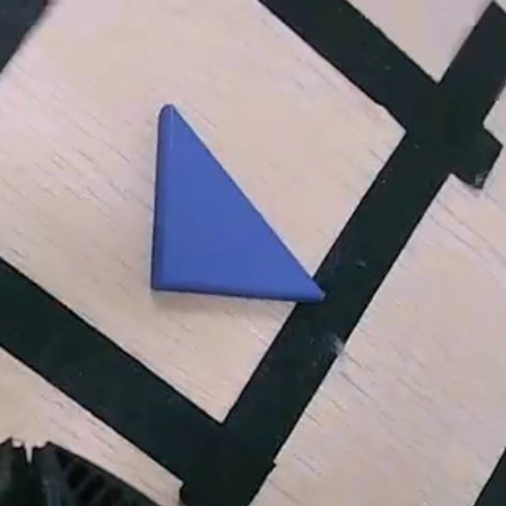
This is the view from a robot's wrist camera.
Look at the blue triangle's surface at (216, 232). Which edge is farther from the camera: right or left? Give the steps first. Normal (right, down, forward): x=0.41, y=-0.18, z=-0.90
Result: The right edge
